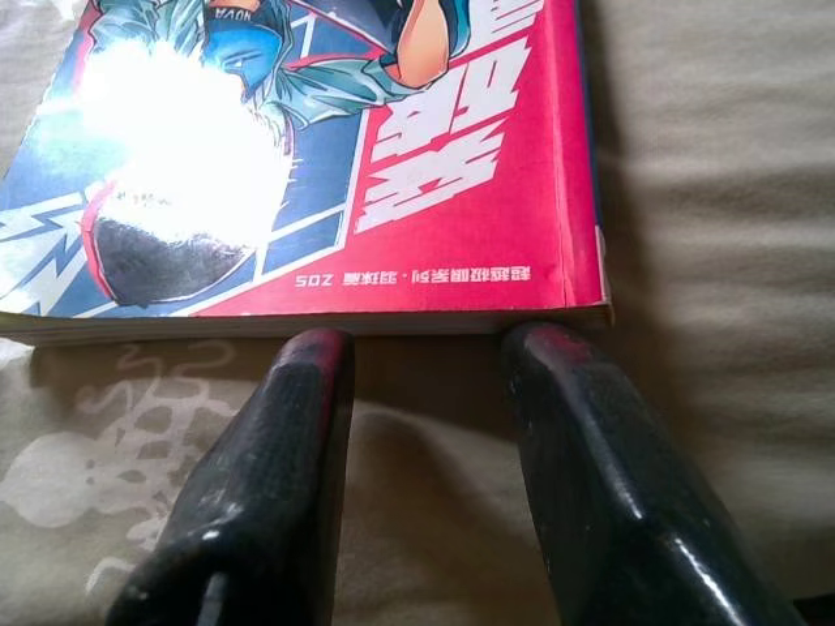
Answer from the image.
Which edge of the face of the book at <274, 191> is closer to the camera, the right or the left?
The right edge
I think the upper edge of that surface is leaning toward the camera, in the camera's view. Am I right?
No
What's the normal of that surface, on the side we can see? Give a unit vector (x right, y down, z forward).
[-0.20, -0.37, -0.91]
